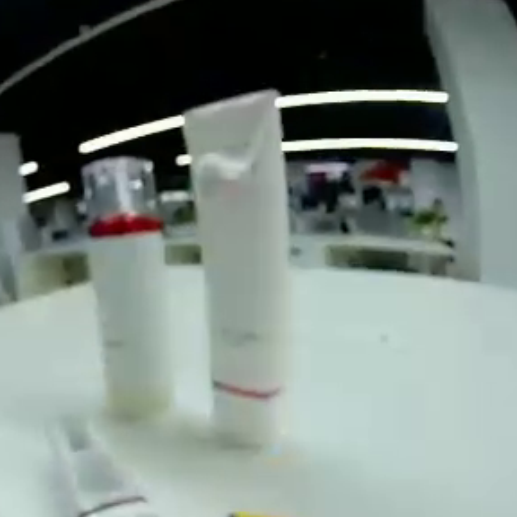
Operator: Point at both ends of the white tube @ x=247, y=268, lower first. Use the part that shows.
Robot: x=247, y=446 and x=225, y=94
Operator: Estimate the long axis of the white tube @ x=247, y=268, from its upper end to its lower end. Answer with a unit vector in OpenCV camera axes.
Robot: (0.04, 1.00, 0.06)
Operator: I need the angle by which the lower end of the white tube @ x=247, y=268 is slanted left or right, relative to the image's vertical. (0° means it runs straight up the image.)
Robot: 4° right
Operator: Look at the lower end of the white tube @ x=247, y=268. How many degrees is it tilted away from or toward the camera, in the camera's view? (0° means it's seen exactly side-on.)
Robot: 6° away from the camera
